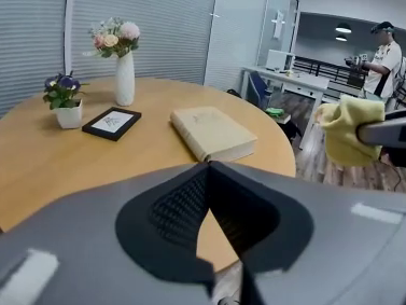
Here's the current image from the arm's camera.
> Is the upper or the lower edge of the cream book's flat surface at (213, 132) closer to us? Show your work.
Normal (right, down, forward): (0.10, -0.78, -0.62)
Result: the lower edge
